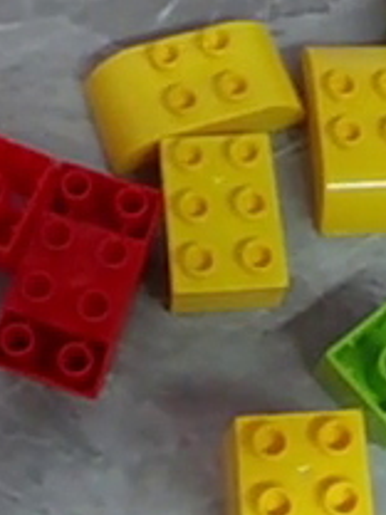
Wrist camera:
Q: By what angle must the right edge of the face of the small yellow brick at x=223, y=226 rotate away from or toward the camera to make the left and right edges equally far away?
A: turn it 7° toward the camera
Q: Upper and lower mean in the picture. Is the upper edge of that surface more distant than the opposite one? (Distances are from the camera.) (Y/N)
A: Y
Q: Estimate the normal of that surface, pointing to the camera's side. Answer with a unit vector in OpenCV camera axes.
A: [0.09, -0.34, -0.94]
